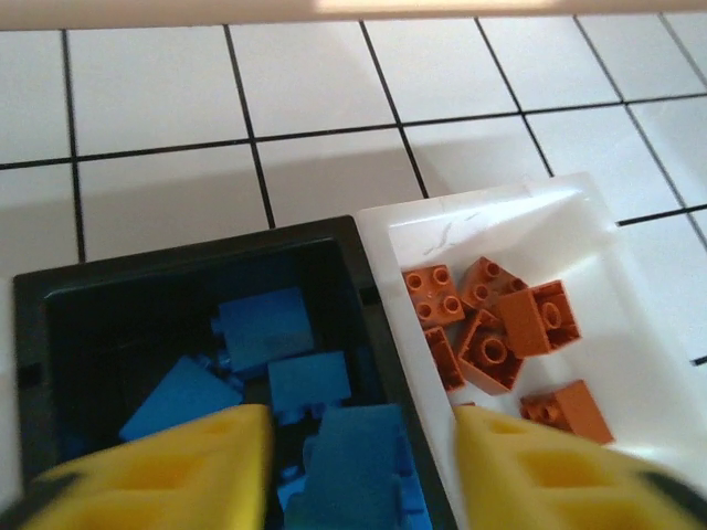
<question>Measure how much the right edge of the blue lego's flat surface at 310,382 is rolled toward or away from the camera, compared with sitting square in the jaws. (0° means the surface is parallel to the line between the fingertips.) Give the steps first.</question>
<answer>Normal (right, down, forward): (0.22, -0.31, -0.93)
Line between the fingertips: (1.00, 0.00, 0.00)
Result: away by 13 degrees</answer>
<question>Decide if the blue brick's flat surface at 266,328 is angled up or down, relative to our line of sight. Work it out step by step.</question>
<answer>Normal (right, down, forward): (0.17, -0.36, -0.92)
Result: up</answer>
